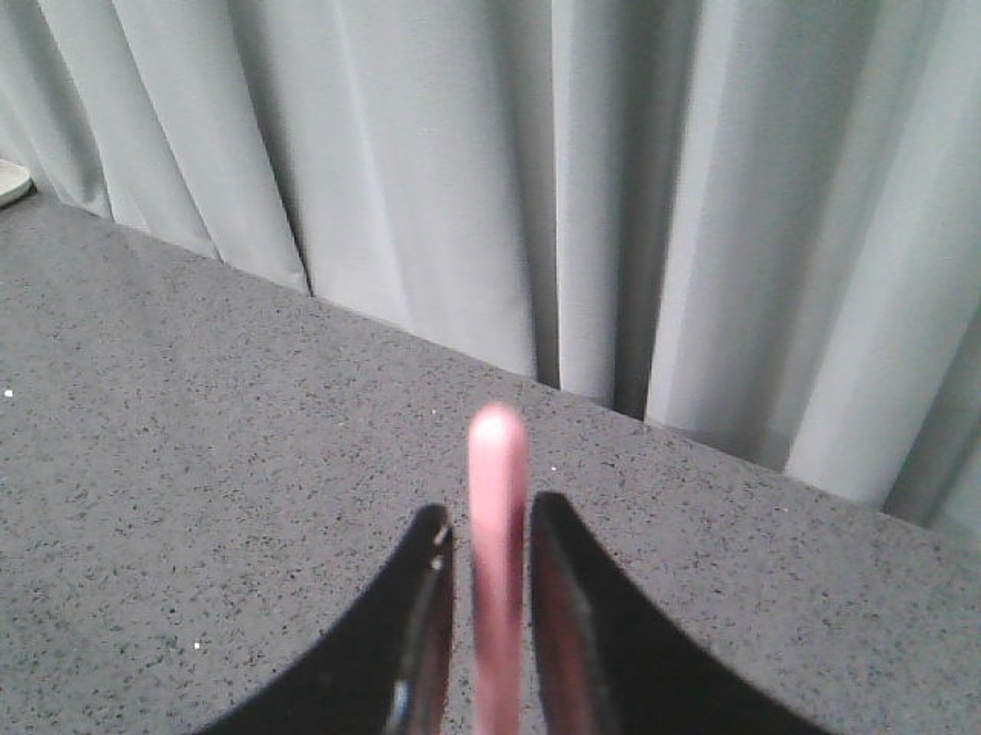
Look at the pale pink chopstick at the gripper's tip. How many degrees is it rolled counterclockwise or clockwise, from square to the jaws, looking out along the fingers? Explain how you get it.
Ends: upper <500, 405>; lower <494, 734>
Axis, lower to upper (right, down, forward): [0.01, -0.94, -0.33]
Fingers: [0.00, -0.37, 0.93]
Result: 2 degrees clockwise
